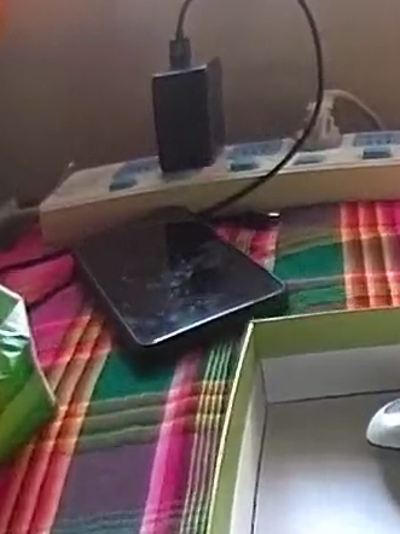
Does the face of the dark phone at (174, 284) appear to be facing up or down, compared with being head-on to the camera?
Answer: Up
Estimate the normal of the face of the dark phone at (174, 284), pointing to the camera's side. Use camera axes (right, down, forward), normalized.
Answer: (-0.18, -0.90, -0.40)
